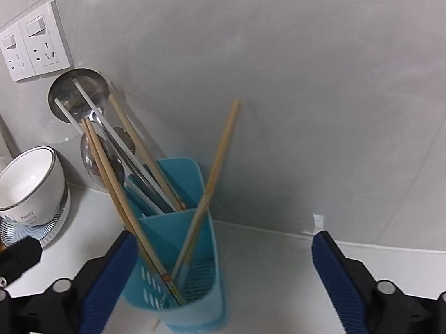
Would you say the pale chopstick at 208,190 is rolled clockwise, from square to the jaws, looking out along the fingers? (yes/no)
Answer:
yes
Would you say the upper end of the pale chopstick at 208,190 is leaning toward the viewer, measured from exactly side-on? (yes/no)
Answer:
yes
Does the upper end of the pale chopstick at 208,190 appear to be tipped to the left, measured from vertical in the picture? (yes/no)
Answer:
no
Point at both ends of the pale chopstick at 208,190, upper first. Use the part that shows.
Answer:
240,100 and 177,279
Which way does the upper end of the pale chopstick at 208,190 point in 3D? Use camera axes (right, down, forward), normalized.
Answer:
(0.34, -0.94, -0.08)
